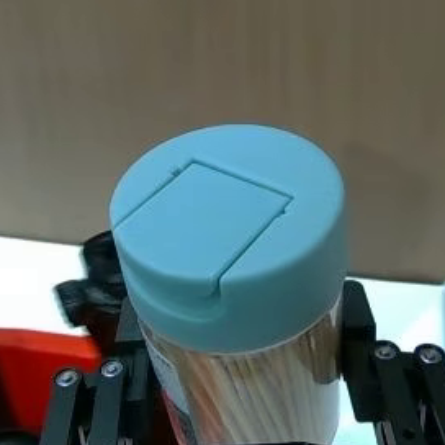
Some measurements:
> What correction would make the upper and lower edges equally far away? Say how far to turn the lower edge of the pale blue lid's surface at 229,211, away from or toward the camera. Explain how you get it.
Normal (right, down, forward): (-0.13, -0.71, -0.69)
Result: turn it 47 degrees away from the camera
